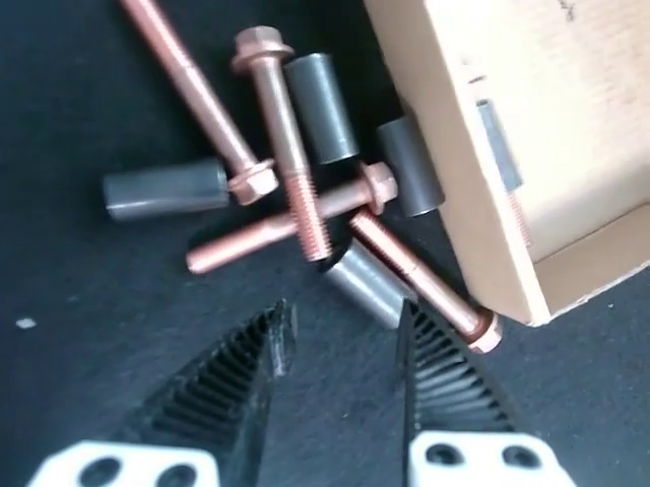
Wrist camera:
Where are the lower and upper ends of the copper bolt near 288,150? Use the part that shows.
319,260 and 253,27
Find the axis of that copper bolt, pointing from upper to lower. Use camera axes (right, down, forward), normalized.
[0.27, 0.95, 0.15]
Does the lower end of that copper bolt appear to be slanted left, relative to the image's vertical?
No
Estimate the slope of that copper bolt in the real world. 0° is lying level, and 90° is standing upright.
1°
